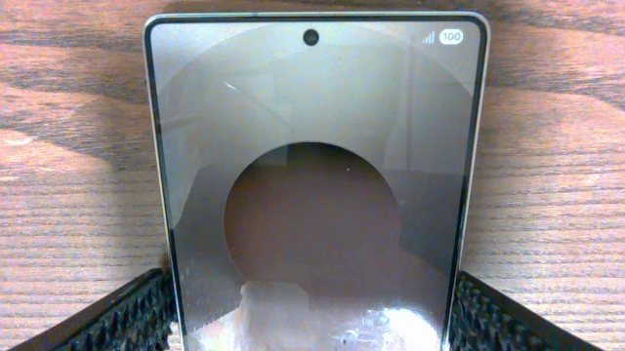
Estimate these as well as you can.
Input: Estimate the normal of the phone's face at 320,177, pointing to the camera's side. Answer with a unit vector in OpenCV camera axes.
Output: x=-0.01, y=0.28, z=-0.96
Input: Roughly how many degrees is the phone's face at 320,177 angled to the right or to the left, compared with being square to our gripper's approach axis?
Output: 0 degrees
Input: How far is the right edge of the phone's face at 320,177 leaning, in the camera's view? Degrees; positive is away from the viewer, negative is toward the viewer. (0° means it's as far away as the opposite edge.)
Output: 1
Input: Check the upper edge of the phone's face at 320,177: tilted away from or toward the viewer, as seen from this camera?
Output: Toward
